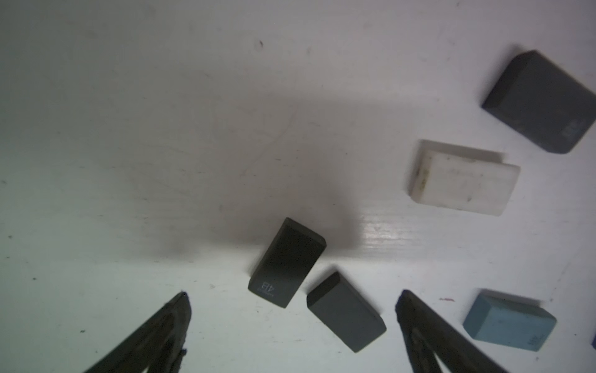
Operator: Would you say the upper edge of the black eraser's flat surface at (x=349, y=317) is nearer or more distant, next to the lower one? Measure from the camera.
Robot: nearer
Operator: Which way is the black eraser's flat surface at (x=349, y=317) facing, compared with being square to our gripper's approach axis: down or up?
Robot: up
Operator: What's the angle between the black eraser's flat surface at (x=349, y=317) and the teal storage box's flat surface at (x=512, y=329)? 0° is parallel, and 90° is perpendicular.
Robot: 2 degrees
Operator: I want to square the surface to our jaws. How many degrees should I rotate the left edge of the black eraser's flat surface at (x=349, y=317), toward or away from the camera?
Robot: turn it away from the camera by 1 degree
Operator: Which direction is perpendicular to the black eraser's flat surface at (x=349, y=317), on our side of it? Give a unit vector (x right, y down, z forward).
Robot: (0.03, 0.25, -0.97)
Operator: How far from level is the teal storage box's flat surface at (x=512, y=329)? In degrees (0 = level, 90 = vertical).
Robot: 1 degree
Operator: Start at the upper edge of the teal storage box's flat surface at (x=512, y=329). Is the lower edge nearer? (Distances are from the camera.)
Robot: no
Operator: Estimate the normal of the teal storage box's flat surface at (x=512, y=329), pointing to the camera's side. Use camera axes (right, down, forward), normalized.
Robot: (0.01, 0.28, -0.96)
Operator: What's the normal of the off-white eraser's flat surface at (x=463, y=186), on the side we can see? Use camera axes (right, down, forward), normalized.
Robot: (0.01, 0.30, -0.95)
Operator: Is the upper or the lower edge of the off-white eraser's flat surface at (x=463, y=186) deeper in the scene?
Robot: the lower edge
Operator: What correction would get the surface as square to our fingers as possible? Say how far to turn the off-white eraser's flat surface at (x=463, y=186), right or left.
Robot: 0 degrees
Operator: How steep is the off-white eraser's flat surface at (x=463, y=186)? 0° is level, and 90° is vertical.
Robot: 1 degree
